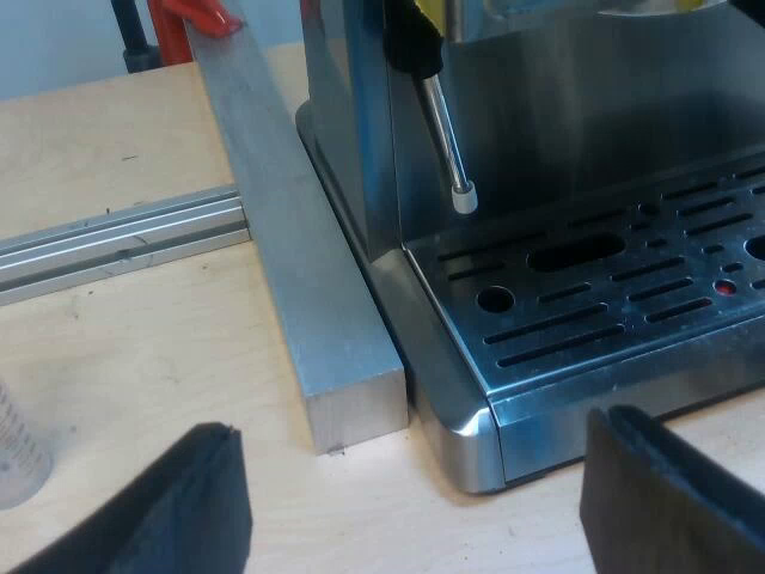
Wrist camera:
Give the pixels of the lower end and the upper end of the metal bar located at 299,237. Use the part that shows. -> 376,438 and 213,17
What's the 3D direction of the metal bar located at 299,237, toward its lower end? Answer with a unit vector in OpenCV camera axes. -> [0.31, 0.65, -0.69]
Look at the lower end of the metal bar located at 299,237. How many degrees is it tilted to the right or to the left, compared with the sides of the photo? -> 21° right
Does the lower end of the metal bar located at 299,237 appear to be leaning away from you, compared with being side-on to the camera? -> no
